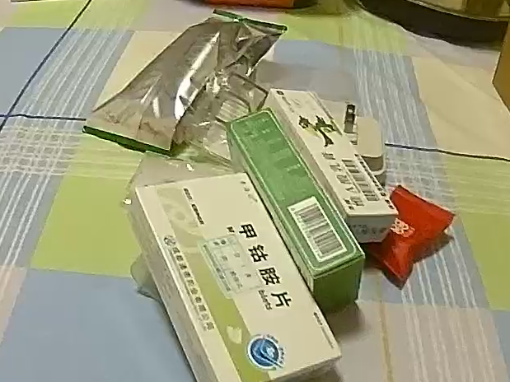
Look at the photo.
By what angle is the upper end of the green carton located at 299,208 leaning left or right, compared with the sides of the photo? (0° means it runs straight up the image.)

30° left

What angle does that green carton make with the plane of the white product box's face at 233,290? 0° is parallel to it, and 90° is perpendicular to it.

4°

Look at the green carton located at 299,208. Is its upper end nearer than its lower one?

no

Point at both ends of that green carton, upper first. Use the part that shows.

243,115 and 352,302

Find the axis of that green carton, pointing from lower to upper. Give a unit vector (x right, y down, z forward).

x=-0.42, y=-0.75, z=0.51

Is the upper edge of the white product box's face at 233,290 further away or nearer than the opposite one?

further away

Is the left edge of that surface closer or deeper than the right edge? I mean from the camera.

closer

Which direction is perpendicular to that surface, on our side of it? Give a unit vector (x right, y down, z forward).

x=0.36, y=-0.60, z=-0.72

